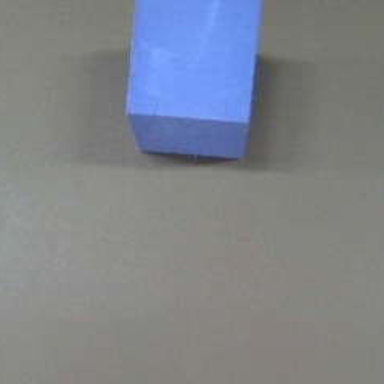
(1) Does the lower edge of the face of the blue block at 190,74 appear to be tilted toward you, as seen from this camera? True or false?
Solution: true
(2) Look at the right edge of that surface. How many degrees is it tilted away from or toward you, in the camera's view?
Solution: toward by 1°
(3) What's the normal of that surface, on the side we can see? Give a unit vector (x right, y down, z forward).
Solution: (-0.01, -0.20, -0.98)
